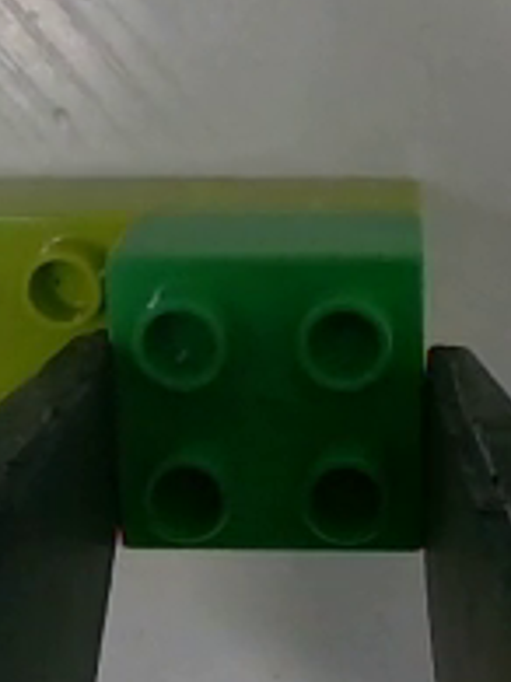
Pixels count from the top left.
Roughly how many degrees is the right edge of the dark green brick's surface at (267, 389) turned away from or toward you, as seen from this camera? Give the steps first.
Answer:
Normal (right, down, forward): [-0.08, 0.27, -0.96]
Result: 4° toward me
